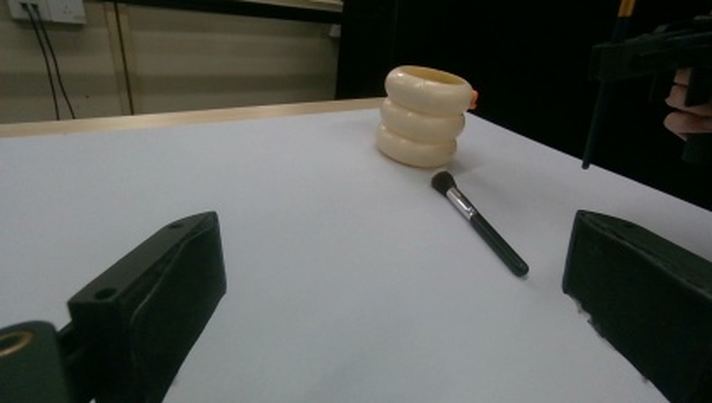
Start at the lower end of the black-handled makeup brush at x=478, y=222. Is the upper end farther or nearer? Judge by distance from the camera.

farther

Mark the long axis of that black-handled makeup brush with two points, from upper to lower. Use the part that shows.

x=436, y=174 and x=525, y=274

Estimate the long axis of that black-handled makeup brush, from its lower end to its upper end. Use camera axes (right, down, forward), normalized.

x=-0.27, y=-0.55, z=0.79

